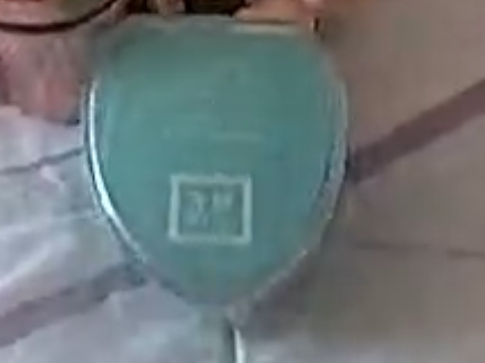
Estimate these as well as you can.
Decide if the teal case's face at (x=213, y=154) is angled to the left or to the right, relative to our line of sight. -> Left
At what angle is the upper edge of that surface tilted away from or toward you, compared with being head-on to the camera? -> Away by 25°
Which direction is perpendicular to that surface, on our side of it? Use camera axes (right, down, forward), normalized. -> [-0.13, -0.40, -0.91]
